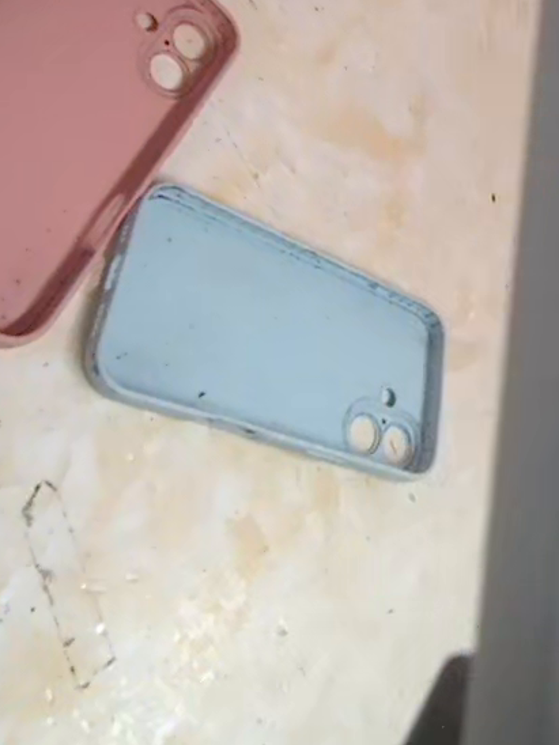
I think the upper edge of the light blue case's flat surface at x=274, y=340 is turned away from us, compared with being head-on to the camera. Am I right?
Yep.
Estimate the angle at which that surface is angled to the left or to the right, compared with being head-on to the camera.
Right by 36°.
